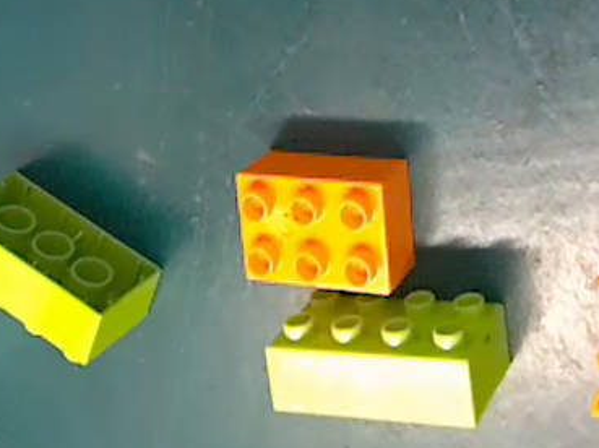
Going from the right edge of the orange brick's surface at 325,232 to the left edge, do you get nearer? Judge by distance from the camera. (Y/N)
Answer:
N
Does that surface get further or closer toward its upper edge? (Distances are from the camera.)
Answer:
Closer
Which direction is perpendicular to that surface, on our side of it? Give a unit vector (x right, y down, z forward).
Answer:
x=-0.46, y=0.30, z=-0.84
